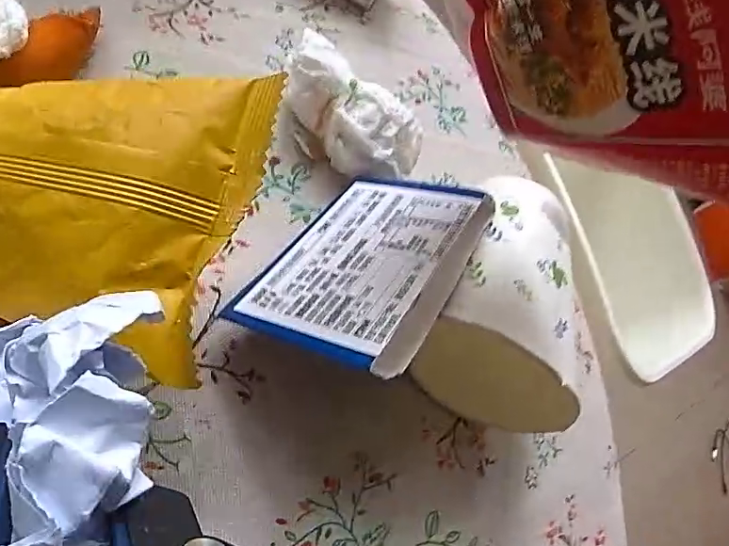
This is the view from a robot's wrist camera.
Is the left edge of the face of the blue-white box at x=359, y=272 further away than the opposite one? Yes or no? yes
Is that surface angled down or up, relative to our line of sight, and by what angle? up by 54°
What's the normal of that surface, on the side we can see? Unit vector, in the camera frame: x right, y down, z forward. (-0.15, -0.80, -0.59)
